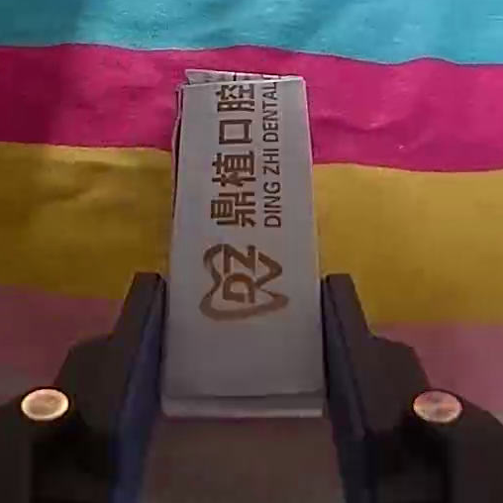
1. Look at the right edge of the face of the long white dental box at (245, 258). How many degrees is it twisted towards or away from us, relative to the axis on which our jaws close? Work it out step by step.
Normal (right, down, forward): (-0.03, -0.46, -0.89)
Line between the fingertips: (1.00, 0.00, 0.02)
Result: Towards by 2 deg
